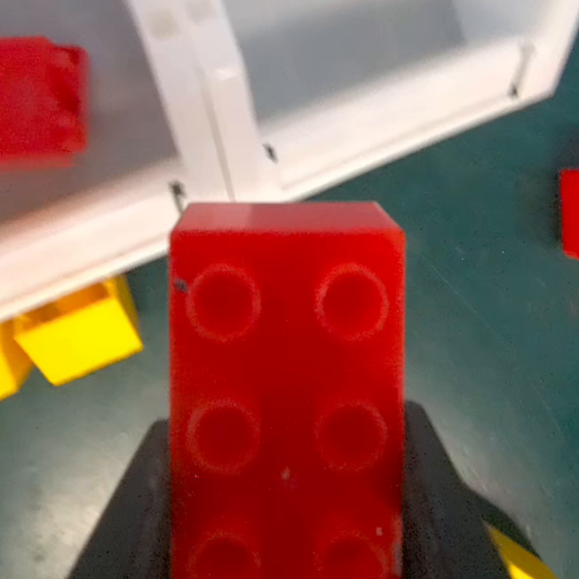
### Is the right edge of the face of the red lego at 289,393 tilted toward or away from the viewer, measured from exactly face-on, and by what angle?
3 degrees away from the viewer

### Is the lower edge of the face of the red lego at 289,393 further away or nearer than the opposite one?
further away

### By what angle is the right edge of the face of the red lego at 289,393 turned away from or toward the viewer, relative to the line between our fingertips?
0 degrees

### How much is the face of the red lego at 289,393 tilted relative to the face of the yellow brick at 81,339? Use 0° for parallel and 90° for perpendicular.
32 degrees

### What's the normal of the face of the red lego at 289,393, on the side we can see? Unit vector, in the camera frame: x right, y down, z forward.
[0.05, 0.32, -0.95]

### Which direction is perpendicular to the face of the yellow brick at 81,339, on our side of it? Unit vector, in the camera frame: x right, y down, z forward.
[0.34, 0.67, -0.66]

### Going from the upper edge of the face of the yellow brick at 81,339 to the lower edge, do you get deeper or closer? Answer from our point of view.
deeper

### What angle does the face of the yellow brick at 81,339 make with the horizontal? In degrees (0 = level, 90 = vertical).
32 degrees

